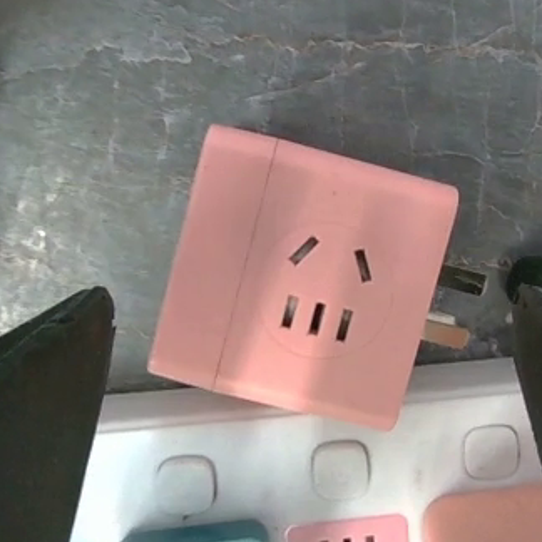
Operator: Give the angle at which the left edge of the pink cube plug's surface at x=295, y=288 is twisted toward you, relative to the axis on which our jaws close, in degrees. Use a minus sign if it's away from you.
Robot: 4
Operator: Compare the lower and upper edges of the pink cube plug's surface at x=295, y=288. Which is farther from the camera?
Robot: lower
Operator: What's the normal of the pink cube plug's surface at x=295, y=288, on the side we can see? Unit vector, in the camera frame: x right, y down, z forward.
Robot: [-0.01, 0.16, -0.99]
